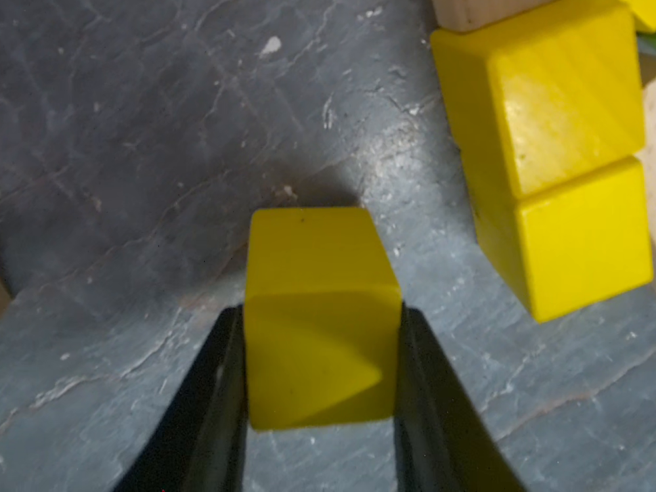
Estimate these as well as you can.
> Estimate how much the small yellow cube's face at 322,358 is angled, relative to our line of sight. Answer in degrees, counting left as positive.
-10
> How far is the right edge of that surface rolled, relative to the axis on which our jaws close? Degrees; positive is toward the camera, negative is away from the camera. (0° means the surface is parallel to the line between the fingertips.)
-8
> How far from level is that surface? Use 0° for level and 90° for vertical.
5°
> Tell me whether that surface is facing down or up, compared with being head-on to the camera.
Down
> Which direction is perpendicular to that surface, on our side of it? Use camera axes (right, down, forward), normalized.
[0.15, 0.45, -0.88]
